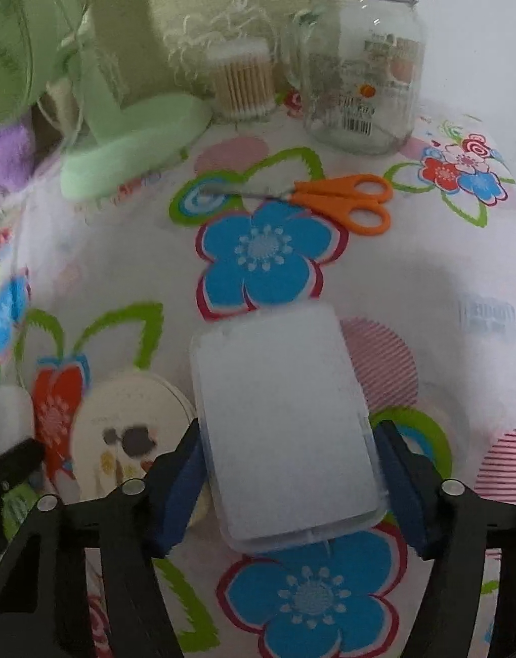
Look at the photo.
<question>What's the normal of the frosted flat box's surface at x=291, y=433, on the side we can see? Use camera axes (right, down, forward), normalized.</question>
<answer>x=-0.15, y=-0.47, z=-0.87</answer>
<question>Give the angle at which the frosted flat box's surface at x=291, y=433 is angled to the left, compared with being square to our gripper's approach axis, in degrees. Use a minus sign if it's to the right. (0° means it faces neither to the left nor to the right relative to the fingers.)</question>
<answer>4</answer>
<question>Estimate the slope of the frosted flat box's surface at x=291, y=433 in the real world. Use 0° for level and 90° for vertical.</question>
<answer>4°.</answer>
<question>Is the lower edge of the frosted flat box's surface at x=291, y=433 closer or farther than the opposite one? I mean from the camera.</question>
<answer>Closer.</answer>
